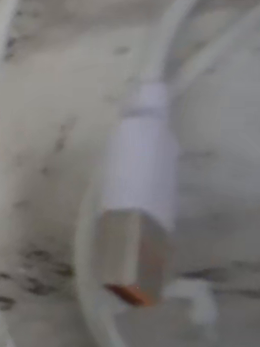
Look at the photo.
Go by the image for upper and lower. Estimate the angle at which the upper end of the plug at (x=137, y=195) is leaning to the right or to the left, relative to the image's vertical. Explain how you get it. Ends: upper (x=149, y=82); lower (x=126, y=305)
Result: Right by 6 degrees
